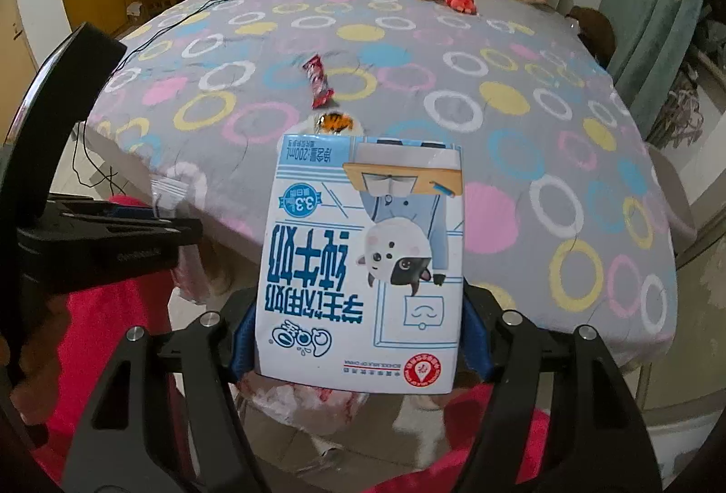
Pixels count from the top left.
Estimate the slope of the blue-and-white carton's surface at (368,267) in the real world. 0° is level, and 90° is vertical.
18°
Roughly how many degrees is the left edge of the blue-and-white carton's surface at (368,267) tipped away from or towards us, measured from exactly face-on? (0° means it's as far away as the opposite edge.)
away from us by 2°
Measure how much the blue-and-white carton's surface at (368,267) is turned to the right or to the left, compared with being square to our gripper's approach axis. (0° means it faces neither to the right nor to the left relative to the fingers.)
to the left by 4°
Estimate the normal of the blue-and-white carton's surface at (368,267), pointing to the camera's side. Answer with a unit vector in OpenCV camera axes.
x=-0.06, y=-0.11, z=-0.99
